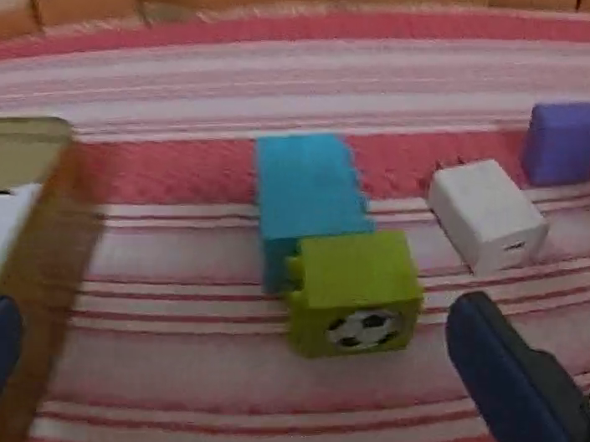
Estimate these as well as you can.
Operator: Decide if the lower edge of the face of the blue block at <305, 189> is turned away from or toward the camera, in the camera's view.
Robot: Toward the camera
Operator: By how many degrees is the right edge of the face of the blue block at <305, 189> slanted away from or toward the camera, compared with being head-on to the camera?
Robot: 3° away from the camera
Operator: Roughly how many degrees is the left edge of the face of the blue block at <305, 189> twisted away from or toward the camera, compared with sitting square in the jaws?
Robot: 4° away from the camera
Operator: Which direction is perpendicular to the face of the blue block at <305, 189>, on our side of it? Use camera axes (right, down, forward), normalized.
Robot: (0.02, -0.71, -0.70)
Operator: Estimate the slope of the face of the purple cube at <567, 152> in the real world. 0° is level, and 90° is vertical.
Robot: 86°
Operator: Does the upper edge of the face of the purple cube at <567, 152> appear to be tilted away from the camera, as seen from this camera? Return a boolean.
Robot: False
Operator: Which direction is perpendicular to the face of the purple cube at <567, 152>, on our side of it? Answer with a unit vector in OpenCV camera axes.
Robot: (0.03, 0.65, -0.76)
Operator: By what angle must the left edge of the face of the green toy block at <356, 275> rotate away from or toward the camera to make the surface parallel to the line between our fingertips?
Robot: Turn it 5° toward the camera
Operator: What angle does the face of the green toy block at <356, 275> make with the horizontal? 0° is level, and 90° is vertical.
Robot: 0°
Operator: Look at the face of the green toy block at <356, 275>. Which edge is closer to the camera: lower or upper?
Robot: The lower edge
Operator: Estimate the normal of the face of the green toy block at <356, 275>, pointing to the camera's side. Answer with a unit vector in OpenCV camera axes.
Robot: (0.01, -0.71, -0.71)
